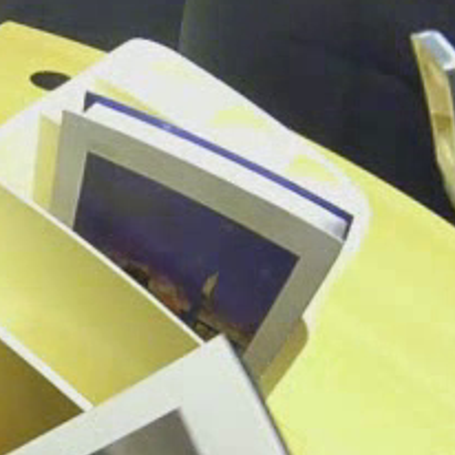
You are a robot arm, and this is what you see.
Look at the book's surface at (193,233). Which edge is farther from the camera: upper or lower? Lower.
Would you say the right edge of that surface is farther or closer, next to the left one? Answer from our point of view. Closer.
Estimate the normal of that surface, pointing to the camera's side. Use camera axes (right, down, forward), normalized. x=-0.33, y=0.48, z=-0.81
